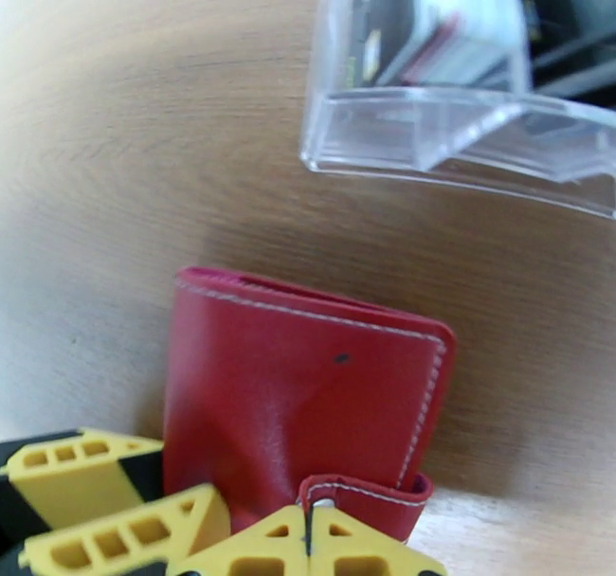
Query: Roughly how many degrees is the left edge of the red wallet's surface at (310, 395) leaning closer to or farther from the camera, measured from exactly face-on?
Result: farther from the camera by 13°
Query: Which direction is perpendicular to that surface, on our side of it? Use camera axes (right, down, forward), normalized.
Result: [-0.21, 0.03, -0.98]
